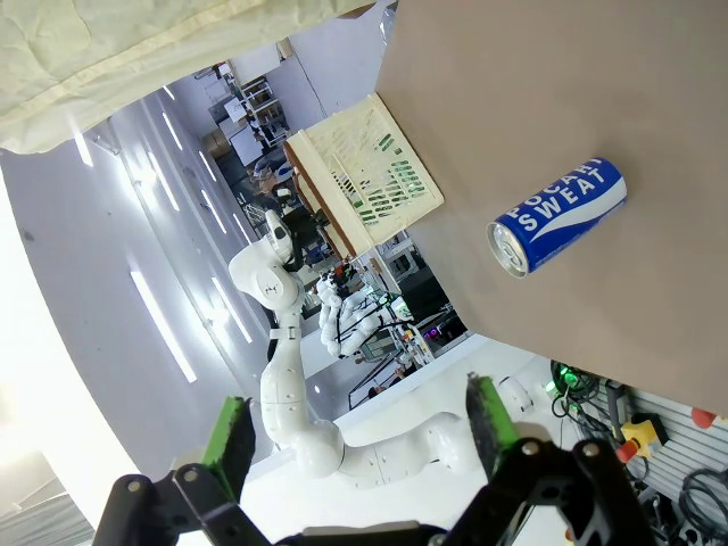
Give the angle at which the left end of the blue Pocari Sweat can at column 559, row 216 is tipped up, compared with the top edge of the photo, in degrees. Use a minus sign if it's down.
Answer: -36
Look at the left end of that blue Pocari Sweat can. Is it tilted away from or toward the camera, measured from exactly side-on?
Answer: Toward.
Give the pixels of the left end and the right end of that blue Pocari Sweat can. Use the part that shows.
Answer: column 498, row 260 and column 619, row 171
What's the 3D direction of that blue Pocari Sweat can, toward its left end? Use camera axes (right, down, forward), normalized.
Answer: (-0.84, 0.54, -0.10)
